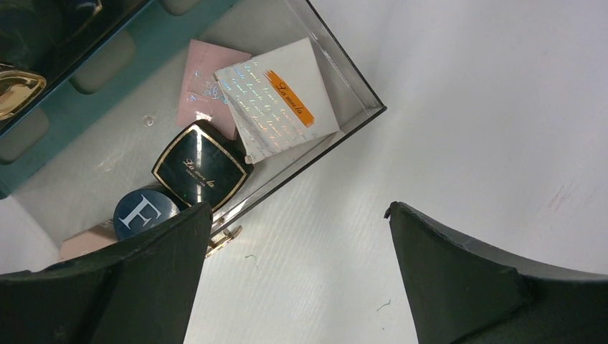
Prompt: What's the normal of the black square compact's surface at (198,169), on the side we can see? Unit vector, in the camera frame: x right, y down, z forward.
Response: (-0.06, 0.31, -0.95)

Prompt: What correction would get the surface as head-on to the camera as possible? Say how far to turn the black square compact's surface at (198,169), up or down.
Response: turn it up by 19 degrees

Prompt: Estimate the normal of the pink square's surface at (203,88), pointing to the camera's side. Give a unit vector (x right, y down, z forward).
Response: (-0.02, 0.16, -0.99)

